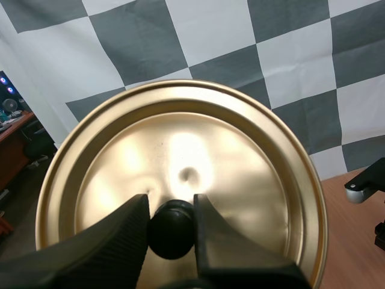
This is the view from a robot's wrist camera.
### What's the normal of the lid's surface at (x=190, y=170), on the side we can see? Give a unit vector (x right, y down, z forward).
[-0.10, -0.11, -0.99]

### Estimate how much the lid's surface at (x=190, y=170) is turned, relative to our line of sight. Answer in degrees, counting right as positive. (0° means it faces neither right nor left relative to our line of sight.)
-6

